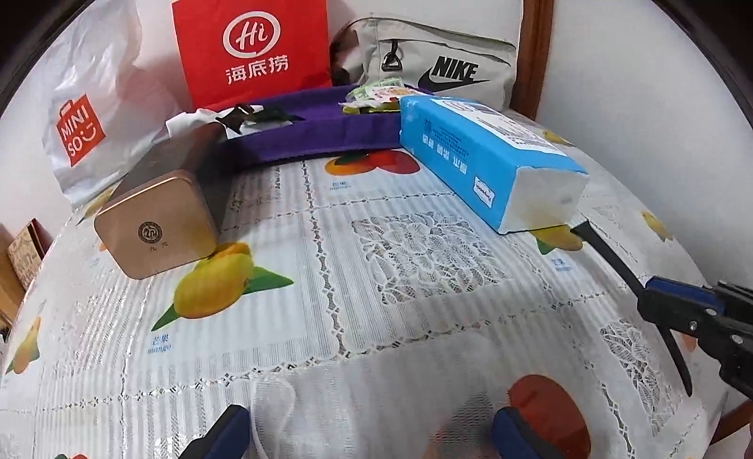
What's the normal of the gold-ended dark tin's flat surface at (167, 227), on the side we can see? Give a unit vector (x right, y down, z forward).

x=0.28, y=0.57, z=-0.77

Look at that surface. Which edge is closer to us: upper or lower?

The upper edge.

